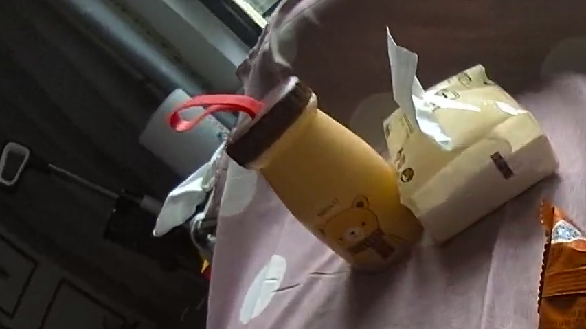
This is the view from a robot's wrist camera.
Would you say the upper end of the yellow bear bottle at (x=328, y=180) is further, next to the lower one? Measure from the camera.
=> No.
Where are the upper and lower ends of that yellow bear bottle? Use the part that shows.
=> (x=257, y=103) and (x=400, y=259)
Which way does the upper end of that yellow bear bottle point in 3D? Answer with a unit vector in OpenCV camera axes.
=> (-0.68, -0.72, -0.16)
